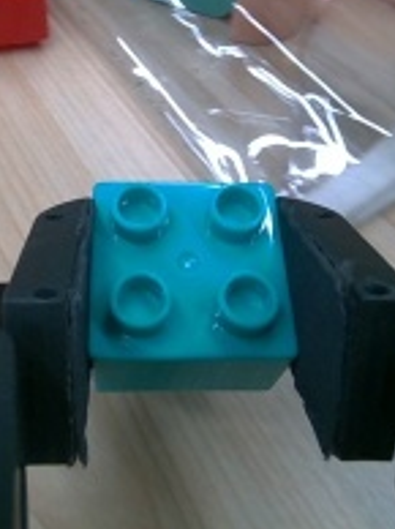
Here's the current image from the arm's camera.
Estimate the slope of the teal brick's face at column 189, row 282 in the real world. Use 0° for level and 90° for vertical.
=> 4°
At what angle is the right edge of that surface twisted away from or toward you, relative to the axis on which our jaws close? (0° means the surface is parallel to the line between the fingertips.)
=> 2° away from me
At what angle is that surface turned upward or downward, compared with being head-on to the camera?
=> 30° upward
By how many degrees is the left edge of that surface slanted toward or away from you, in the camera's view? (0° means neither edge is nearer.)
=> 8° toward me
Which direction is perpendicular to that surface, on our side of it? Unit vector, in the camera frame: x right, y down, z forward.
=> x=0.13, y=-0.52, z=-0.85
